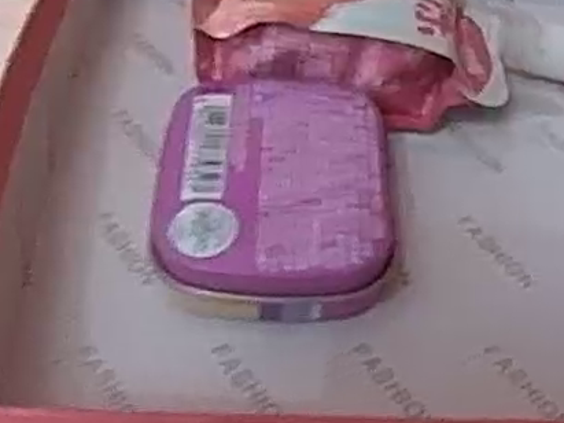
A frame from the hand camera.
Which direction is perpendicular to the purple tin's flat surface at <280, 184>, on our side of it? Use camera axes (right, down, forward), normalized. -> [0.04, -0.66, -0.75]
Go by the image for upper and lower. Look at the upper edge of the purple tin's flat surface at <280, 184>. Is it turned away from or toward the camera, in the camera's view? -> Away
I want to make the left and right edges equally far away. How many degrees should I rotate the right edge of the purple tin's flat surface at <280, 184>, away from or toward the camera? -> Turn it toward the camera by 3°
